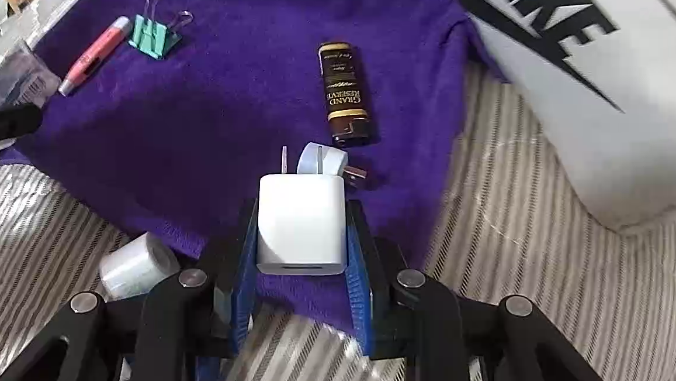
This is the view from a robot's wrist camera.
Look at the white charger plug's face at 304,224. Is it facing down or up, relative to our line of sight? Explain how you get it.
Normal (right, down, forward): (0.04, -0.27, -0.96)
Result: up
